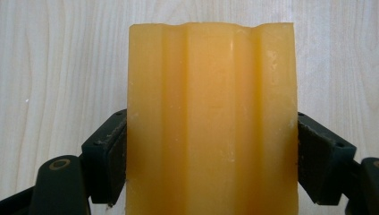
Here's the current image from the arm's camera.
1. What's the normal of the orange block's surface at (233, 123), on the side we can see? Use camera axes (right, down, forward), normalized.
(0.08, -0.03, -1.00)
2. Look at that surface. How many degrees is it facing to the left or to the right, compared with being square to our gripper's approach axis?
Right by 5°
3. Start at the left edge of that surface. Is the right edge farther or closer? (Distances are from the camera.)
Farther
